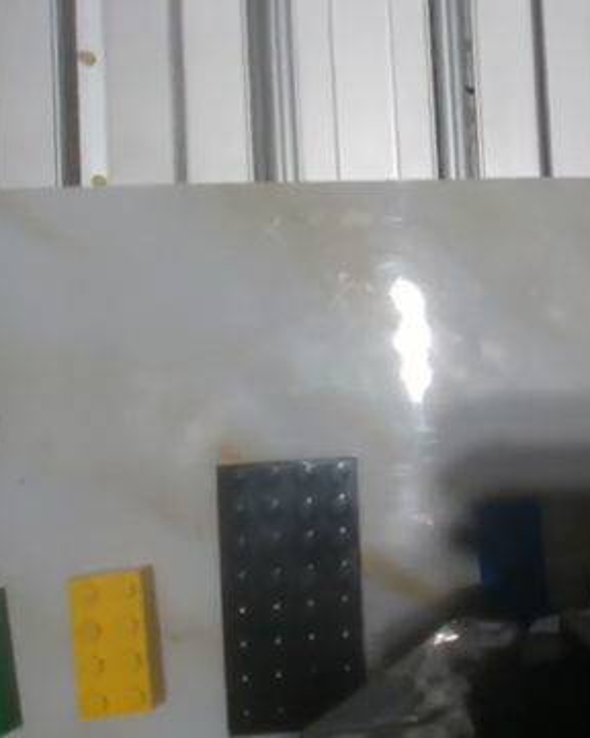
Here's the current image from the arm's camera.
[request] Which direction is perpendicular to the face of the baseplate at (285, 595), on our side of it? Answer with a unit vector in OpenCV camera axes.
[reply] [-0.13, -0.05, -0.99]
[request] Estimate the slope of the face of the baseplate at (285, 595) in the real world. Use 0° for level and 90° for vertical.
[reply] 2°
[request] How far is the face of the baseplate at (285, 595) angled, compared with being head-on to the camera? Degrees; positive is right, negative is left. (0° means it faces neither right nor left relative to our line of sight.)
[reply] -8
